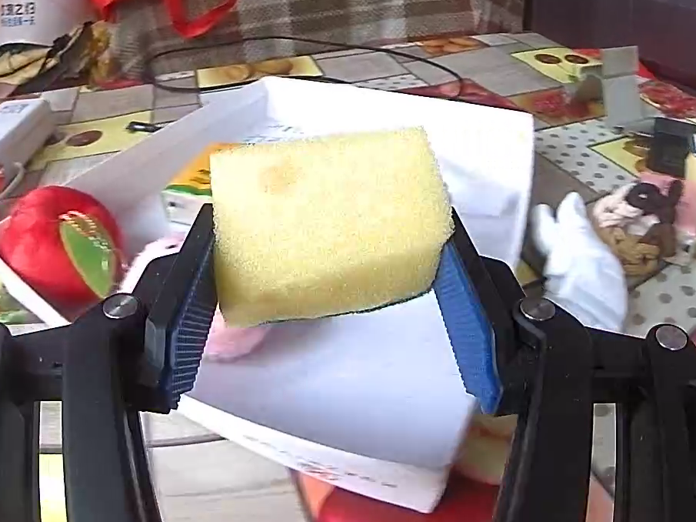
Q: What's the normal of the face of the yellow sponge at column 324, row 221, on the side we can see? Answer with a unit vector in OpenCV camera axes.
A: x=0.02, y=-0.23, z=-0.97
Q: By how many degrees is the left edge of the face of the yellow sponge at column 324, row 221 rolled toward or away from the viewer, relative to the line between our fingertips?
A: Away by 2°.
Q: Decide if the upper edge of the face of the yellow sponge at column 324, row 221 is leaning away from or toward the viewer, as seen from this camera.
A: Away.
